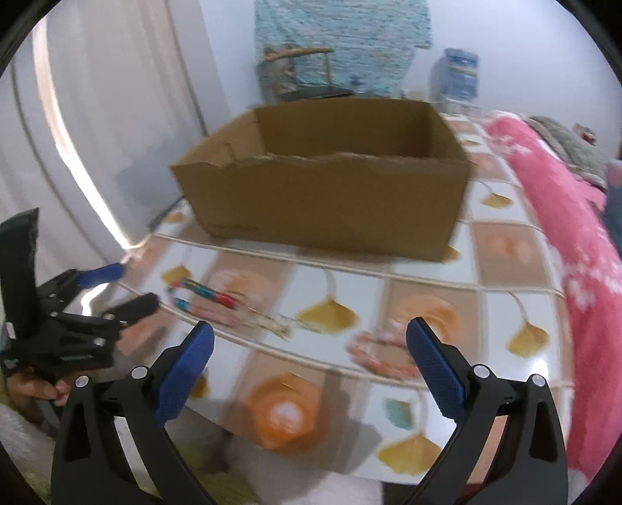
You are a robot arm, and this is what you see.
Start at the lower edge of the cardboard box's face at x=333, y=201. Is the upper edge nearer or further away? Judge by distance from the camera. nearer
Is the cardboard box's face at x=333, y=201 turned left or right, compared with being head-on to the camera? left
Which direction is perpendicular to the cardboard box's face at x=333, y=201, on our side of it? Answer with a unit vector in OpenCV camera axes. [-0.27, 0.75, -0.60]
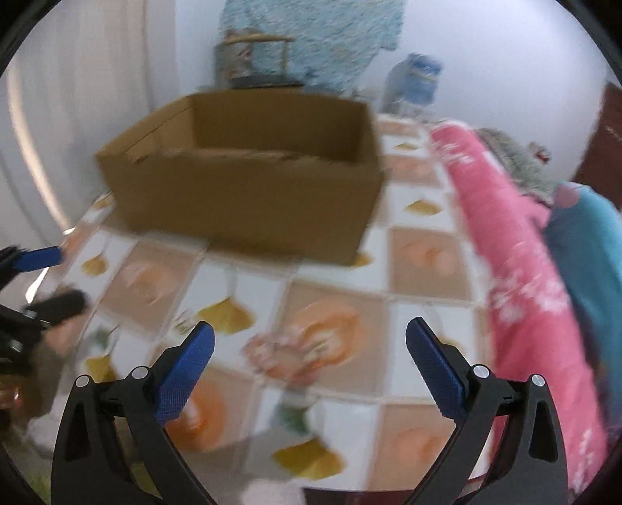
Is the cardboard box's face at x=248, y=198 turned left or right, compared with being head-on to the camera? left
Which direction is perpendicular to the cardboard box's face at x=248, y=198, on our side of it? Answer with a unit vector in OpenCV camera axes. [-0.15, 0.77, -0.61]
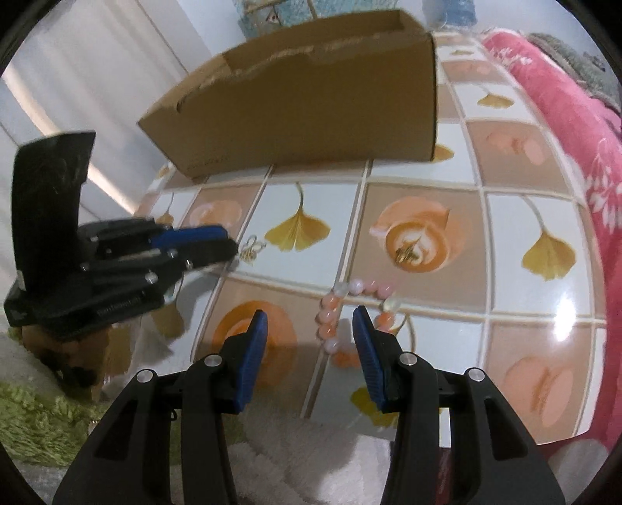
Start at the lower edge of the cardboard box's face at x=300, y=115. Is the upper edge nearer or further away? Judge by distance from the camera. nearer
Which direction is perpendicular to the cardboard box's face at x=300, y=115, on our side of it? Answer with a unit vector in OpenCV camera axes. [-0.22, 0.90, -0.37]
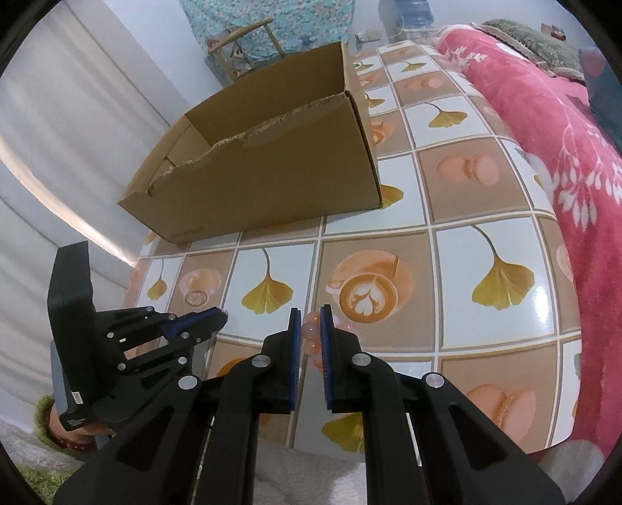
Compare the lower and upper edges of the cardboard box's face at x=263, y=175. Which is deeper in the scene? the lower edge
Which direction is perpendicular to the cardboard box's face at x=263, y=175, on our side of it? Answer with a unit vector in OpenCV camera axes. [-0.08, 0.88, -0.46]
